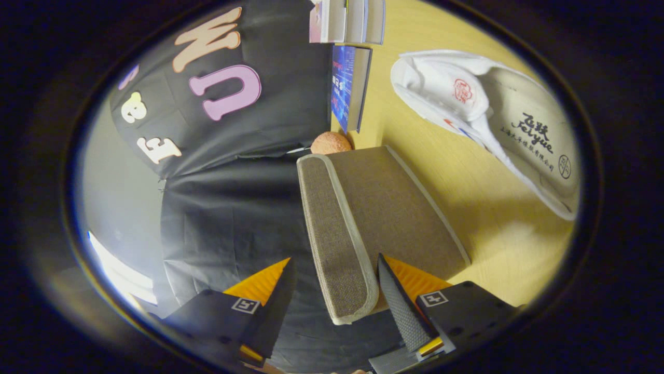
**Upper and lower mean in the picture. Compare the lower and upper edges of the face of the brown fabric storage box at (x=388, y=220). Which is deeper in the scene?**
The upper edge.

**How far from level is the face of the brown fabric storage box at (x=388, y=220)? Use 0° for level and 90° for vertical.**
85°.

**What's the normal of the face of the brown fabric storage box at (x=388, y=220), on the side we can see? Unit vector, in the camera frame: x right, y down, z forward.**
(0.07, -0.66, -0.75)

